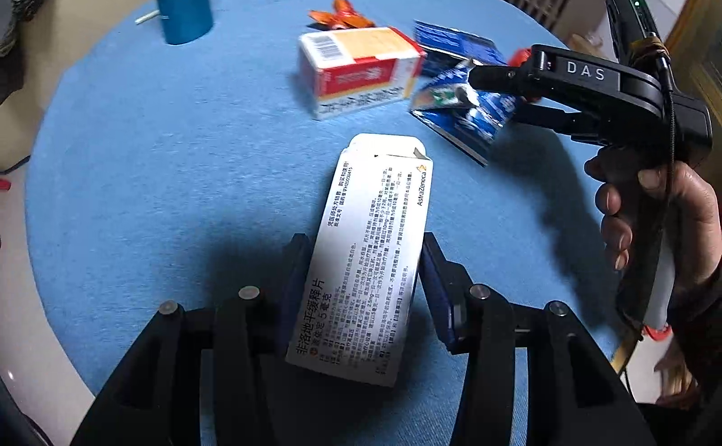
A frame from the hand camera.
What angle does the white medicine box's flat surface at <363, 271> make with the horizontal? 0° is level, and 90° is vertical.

18 deg

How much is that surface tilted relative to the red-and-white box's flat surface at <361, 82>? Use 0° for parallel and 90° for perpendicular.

87 deg

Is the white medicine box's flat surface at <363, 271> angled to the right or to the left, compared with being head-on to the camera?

left

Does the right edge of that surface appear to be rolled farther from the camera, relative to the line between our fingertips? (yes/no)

no

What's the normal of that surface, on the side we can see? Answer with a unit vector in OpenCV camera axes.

x=-0.15, y=-0.30, z=-0.94

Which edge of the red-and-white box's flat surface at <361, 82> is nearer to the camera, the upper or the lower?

upper

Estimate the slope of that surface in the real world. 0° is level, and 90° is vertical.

89 deg

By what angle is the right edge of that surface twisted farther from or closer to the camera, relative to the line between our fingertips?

24 deg farther

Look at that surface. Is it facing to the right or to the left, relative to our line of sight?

right

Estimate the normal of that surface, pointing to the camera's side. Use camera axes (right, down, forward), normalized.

x=0.41, y=0.87, z=-0.28

